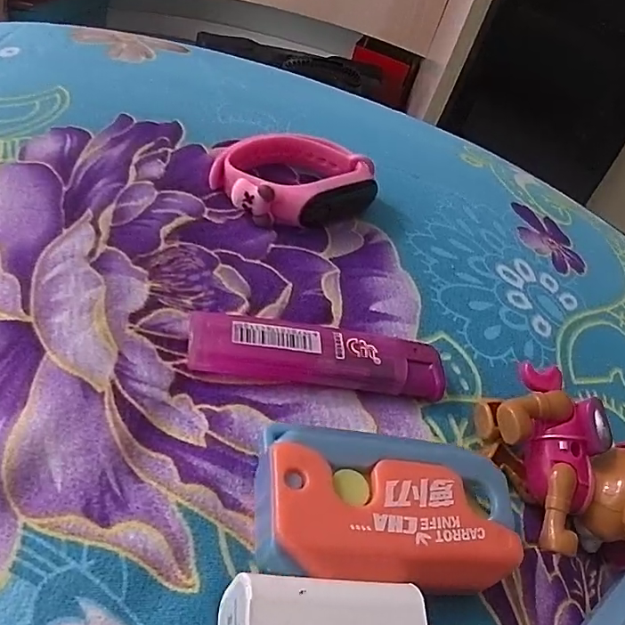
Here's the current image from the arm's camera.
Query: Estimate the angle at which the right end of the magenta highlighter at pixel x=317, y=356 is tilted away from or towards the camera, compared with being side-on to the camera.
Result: away from the camera by 16 degrees
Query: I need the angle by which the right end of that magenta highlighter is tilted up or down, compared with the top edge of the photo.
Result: down by 9 degrees
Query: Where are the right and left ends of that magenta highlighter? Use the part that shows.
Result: x=446, y=379 and x=187, y=339
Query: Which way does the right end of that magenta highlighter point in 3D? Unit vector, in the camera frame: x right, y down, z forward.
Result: [0.96, 0.15, 0.24]
